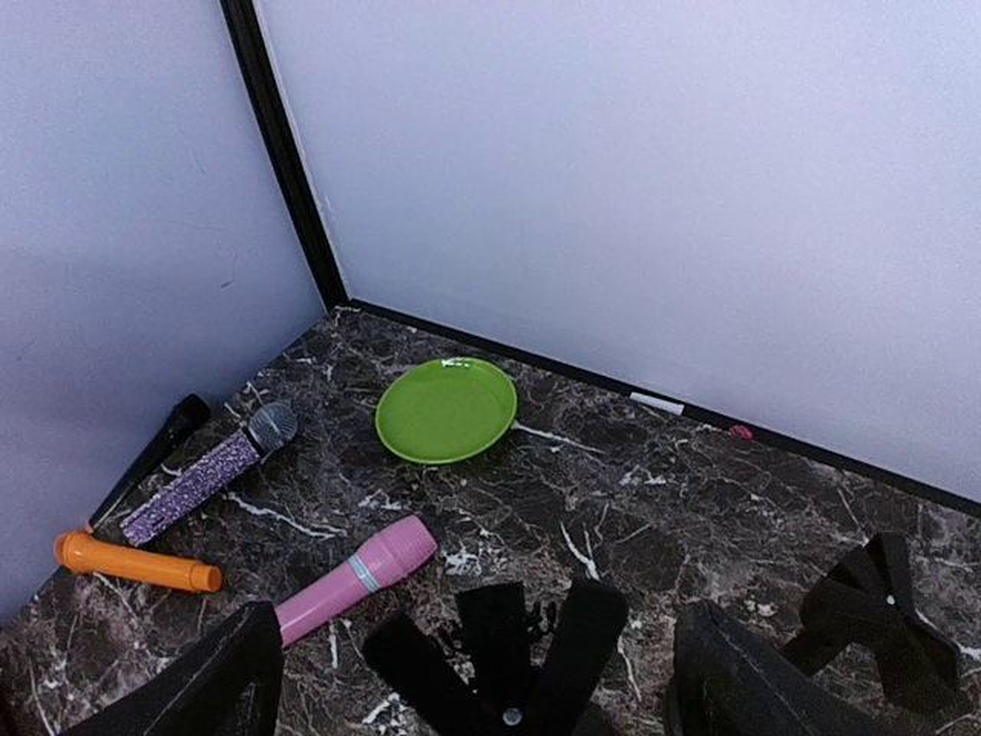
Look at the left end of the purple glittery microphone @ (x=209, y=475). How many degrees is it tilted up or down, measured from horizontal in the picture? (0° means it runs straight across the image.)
36 deg down
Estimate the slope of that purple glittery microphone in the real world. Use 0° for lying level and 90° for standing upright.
3 deg
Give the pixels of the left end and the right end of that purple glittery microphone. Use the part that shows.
(x=126, y=537) and (x=294, y=415)
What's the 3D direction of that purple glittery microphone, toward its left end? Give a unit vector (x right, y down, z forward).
(-0.74, 0.55, -0.38)
